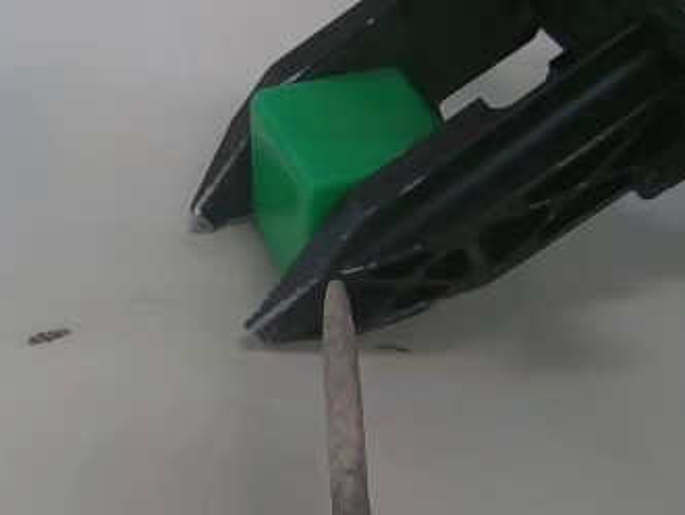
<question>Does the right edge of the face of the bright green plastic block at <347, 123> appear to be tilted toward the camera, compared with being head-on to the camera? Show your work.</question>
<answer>Normal (right, down, forward): x=0.12, y=-0.72, z=-0.68
Result: Nope.</answer>
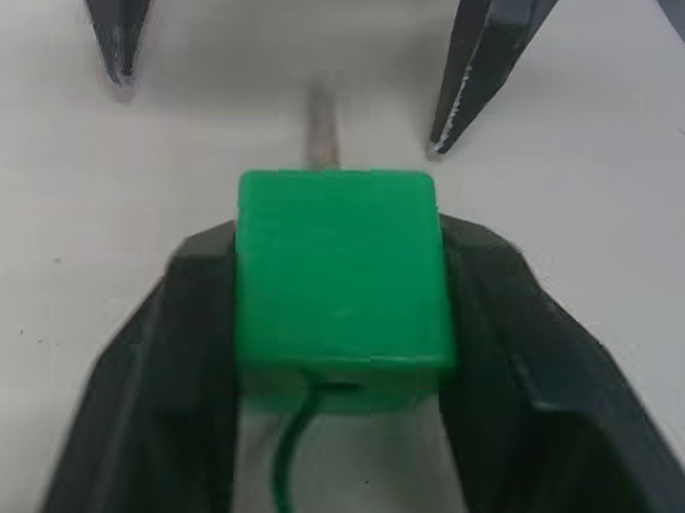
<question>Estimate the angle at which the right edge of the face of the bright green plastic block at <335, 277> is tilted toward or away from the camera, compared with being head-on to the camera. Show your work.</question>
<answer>Normal (right, down, forward): x=0.06, y=-0.38, z=-0.93
Result: Away by 3°.</answer>
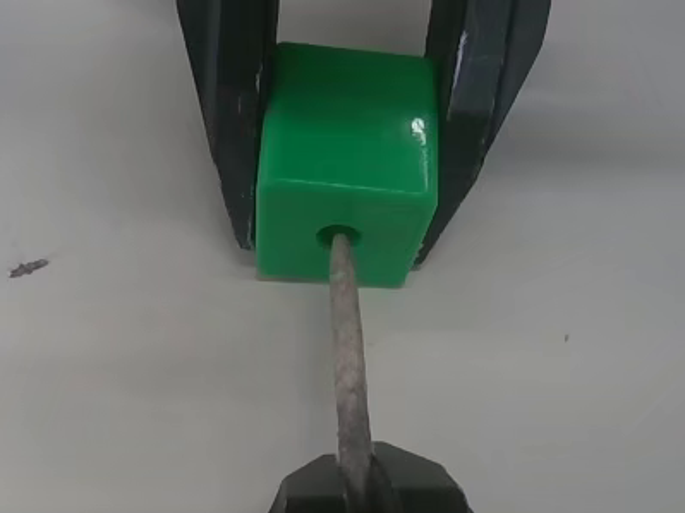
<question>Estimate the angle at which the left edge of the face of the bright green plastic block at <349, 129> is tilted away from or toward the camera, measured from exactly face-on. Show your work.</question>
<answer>Normal (right, down, forward): x=0.10, y=-0.42, z=-0.90
Result: Toward by 8°.</answer>
